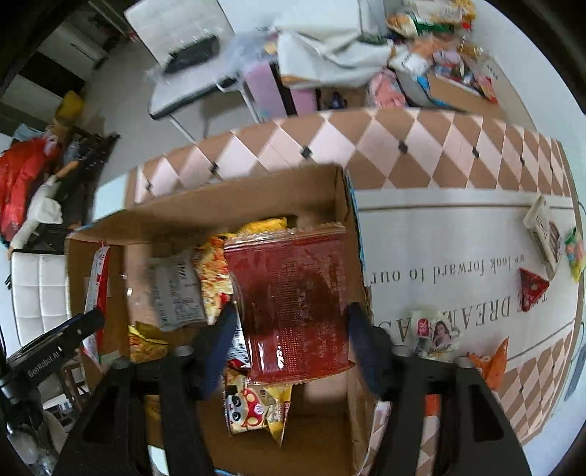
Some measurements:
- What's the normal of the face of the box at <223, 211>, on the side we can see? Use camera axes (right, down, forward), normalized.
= (0.08, 0.97, -0.21)
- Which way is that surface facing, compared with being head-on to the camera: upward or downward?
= downward
